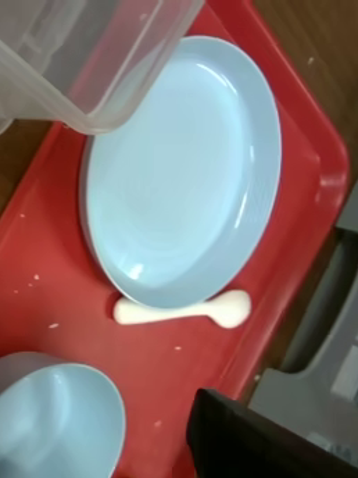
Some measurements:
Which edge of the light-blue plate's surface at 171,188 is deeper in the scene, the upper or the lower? lower
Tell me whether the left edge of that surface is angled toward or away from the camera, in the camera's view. toward
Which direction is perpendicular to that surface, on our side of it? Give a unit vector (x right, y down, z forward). (0.75, 0.19, -0.64)
